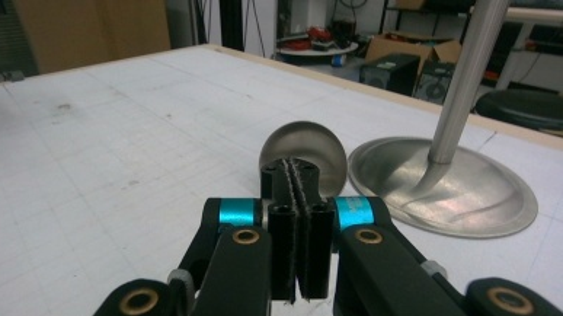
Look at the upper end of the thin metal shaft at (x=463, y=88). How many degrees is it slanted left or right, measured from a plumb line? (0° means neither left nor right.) Left by 1°.
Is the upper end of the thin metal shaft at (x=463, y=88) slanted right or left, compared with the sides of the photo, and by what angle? Right by 19°.
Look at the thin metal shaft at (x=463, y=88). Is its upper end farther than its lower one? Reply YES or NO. NO
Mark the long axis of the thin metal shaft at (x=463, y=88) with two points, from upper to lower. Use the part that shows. (x=493, y=0) and (x=438, y=163)
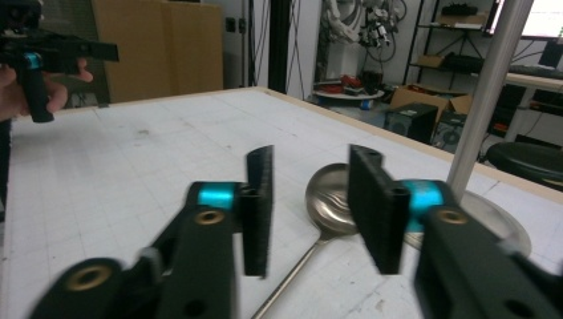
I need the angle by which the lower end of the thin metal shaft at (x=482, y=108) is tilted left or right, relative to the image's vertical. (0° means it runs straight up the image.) Left by 19°.
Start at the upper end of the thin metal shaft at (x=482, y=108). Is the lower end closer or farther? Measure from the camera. Farther.
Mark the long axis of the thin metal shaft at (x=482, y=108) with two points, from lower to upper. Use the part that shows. (x=452, y=198) and (x=519, y=0)
